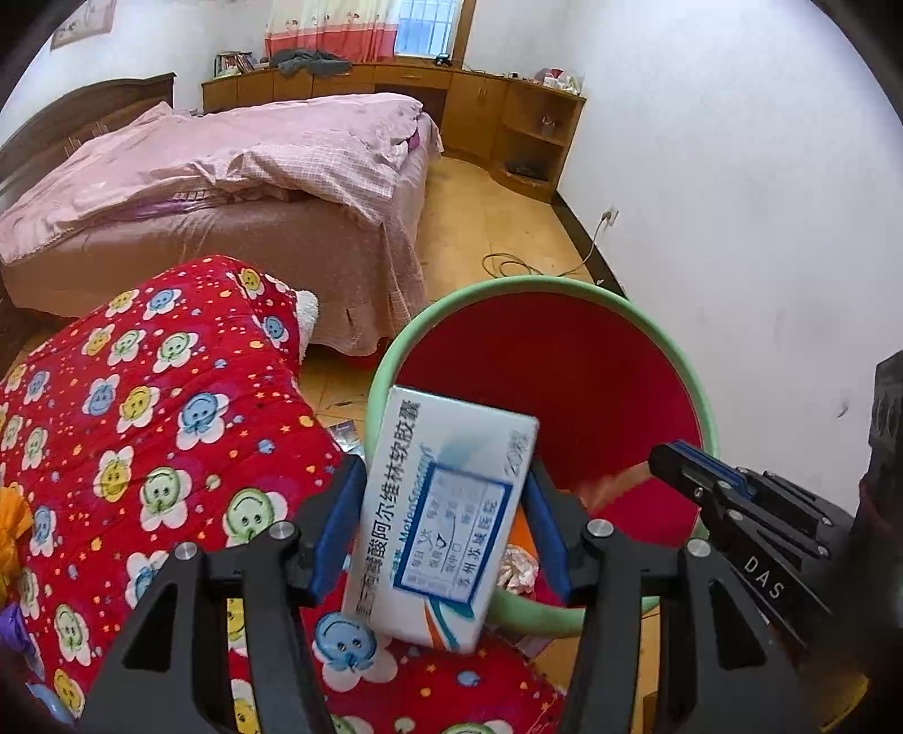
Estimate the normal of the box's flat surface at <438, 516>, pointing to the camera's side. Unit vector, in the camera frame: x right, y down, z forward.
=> x=-0.07, y=-0.41, z=-0.91
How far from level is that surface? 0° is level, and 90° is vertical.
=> 22°.
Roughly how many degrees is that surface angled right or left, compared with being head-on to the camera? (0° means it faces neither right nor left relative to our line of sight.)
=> Left by 6°.
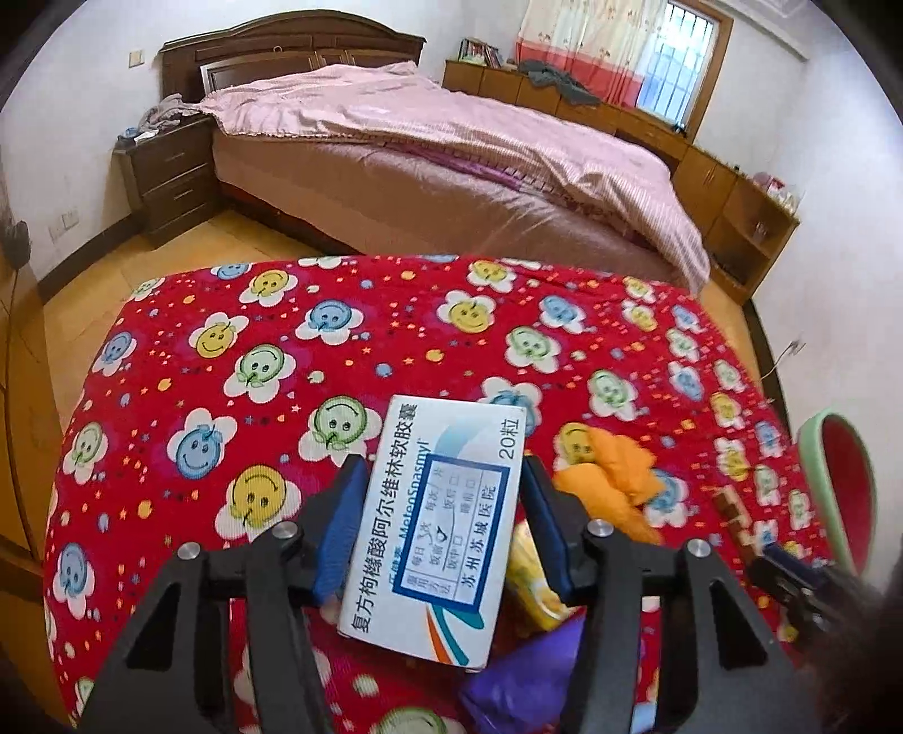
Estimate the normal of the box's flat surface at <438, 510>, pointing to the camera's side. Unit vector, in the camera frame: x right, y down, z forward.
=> x=-0.11, y=-0.49, z=-0.86
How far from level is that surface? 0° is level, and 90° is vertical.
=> 20°.
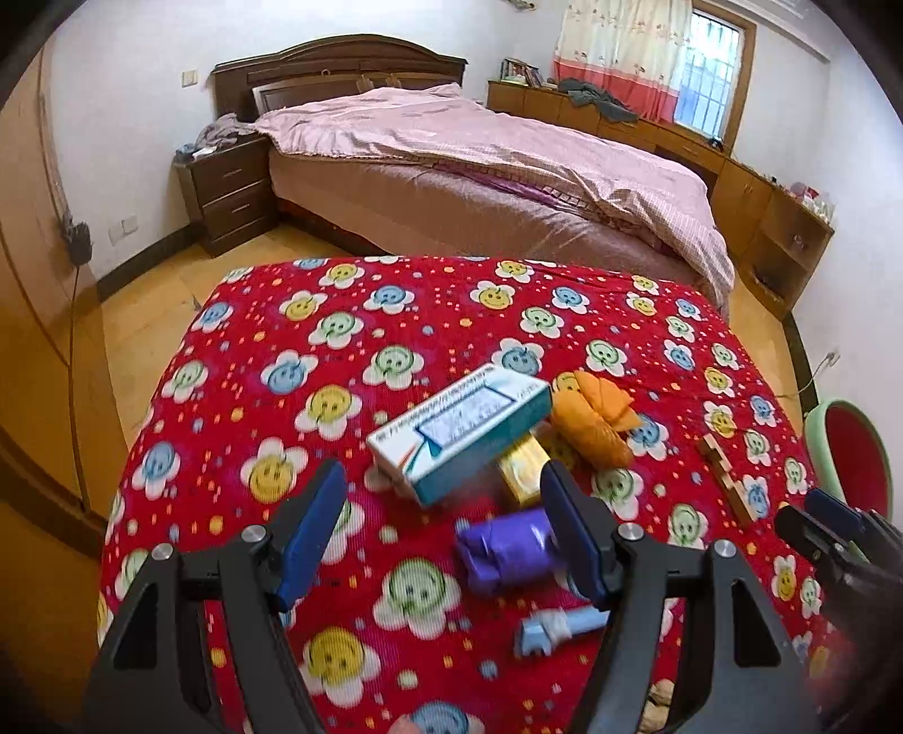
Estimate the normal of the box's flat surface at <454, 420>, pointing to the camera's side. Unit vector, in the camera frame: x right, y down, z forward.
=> x=-0.22, y=-0.86, z=-0.47
